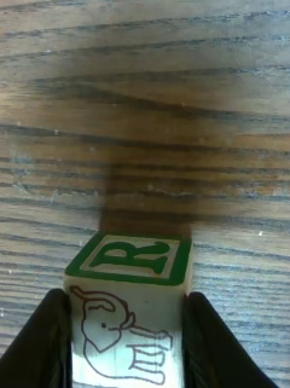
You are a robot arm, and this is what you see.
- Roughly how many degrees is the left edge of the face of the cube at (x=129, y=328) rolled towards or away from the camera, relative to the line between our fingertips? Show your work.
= Normal (right, down, forward): x=-0.07, y=0.19, z=-0.98
Line between the fingertips: x=1.00, y=0.01, z=0.01
Result: 5 degrees away.
